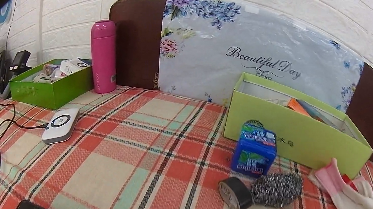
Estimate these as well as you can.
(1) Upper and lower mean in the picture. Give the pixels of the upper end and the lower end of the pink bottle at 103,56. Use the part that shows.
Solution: 103,19 and 106,93
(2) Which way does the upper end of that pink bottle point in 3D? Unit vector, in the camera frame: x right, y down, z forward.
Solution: [0.10, -0.89, -0.45]
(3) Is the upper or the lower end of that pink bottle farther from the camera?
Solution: The lower end.
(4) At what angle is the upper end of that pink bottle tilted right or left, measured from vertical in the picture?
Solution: Left by 2 deg.
